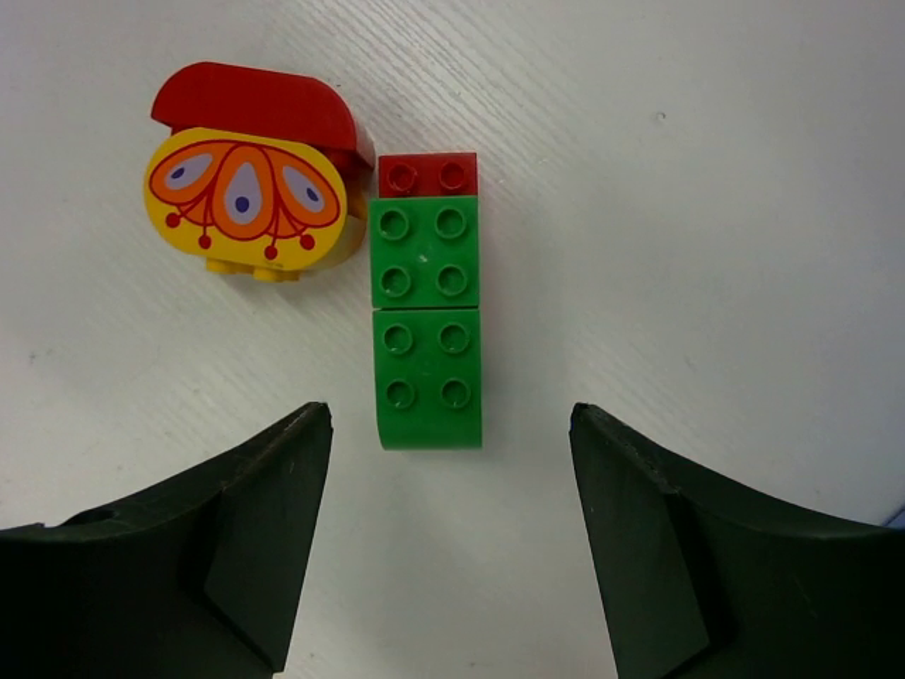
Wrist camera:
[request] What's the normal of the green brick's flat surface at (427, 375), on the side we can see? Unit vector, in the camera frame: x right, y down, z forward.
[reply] x=-0.02, y=0.16, z=-0.99
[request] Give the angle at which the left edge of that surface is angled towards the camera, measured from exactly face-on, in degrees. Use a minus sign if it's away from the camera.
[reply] -4
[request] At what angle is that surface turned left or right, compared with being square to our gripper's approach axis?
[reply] 1° left.
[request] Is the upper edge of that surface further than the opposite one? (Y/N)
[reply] N
